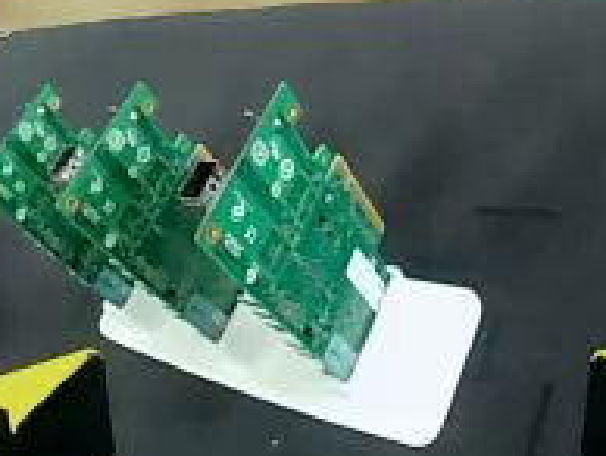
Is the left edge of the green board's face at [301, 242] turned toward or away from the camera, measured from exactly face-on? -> toward
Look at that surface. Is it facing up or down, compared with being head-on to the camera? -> down
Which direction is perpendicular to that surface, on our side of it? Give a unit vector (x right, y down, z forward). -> (0.82, 0.14, -0.56)
